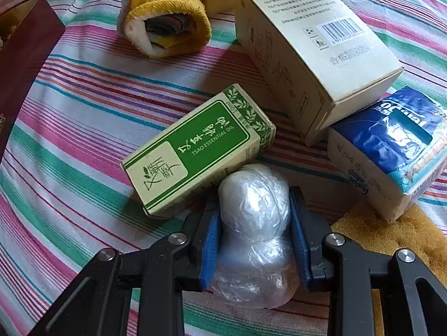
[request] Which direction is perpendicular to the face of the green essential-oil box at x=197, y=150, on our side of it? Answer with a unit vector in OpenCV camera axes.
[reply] (-0.11, -0.26, -0.96)
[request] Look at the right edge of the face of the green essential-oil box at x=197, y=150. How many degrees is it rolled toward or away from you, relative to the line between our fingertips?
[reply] Away from me by 1 degree
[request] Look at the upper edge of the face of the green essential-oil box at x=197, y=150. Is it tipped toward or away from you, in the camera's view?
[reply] Away from me
